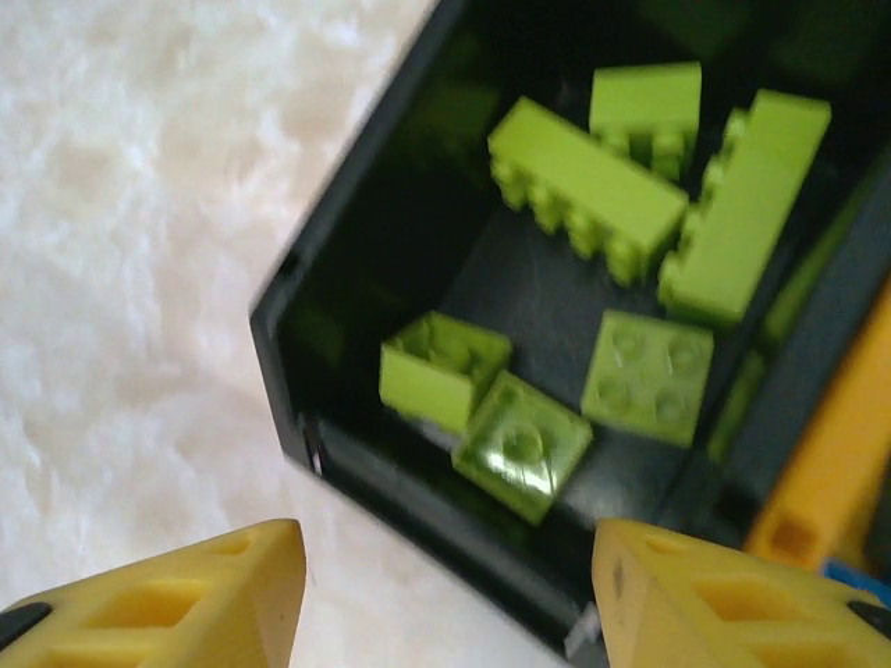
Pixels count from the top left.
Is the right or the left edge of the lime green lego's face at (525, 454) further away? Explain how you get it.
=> Normal (right, down, forward): [-0.35, -0.29, -0.89]
Result: left
